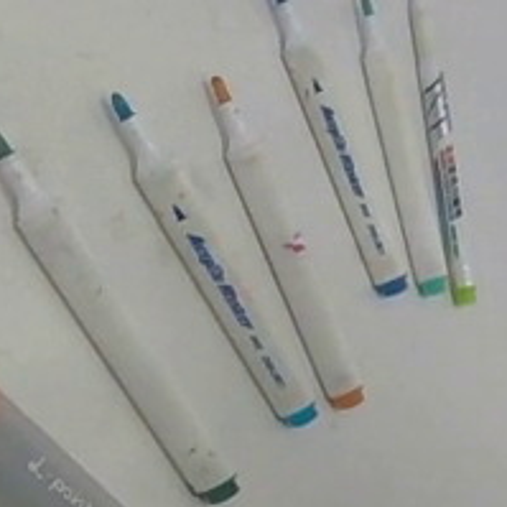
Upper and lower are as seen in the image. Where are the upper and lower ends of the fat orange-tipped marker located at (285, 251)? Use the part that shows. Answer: (212, 77) and (351, 406)
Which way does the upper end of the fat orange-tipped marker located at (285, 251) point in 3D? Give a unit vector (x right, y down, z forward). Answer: (-0.40, -0.90, -0.19)
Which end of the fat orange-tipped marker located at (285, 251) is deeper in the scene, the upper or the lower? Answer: Lower.
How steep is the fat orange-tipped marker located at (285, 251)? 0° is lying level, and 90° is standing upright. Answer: 1 degree.
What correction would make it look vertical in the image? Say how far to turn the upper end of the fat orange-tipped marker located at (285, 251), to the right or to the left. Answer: Turn it 23 degrees right.
